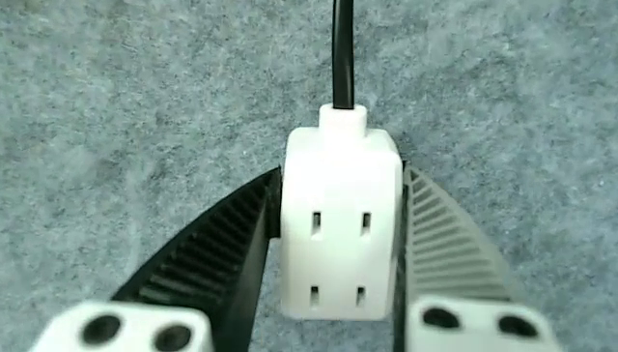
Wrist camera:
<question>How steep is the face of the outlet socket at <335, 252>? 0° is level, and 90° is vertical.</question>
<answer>7 degrees.</answer>
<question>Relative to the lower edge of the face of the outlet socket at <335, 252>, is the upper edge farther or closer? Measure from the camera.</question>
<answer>Closer.</answer>
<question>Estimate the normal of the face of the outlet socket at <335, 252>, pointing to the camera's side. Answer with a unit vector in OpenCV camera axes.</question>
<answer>(-0.11, 0.35, -0.93)</answer>
